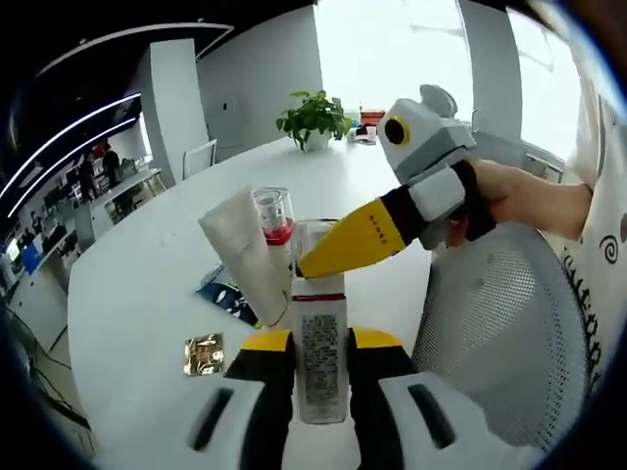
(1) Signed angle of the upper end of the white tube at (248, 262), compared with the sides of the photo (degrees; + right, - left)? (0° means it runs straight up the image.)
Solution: -25
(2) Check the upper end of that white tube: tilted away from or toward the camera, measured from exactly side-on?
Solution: toward
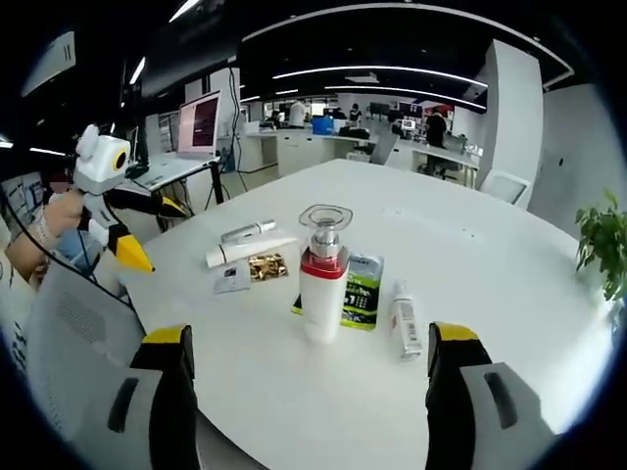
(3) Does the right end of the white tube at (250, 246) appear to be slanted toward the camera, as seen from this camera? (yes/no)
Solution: no
